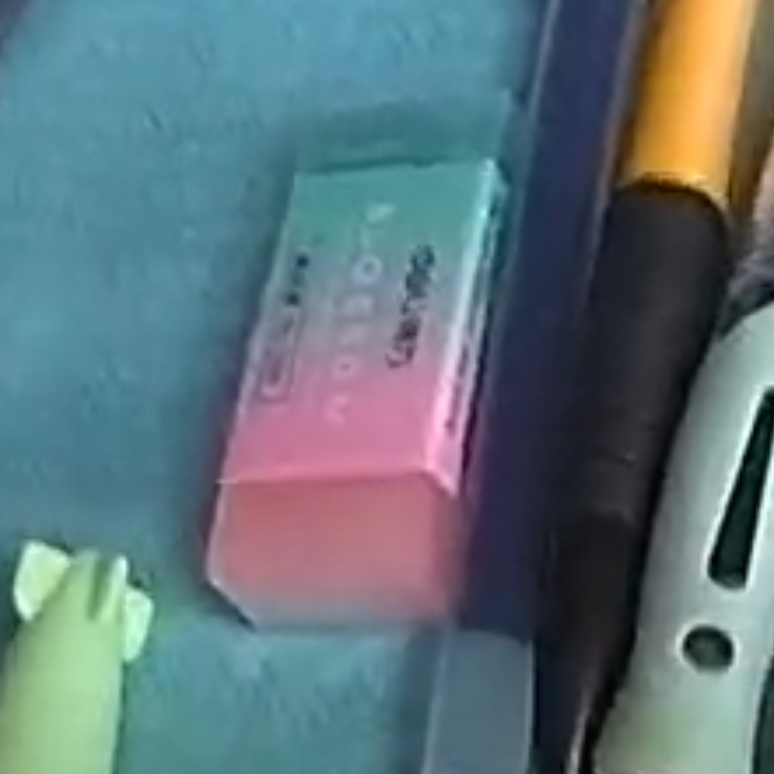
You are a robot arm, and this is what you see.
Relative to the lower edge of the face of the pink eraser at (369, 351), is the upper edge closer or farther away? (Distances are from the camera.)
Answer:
farther away
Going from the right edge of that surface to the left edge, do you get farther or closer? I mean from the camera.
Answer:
farther
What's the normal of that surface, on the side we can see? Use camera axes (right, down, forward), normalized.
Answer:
(-0.39, -0.53, -0.75)
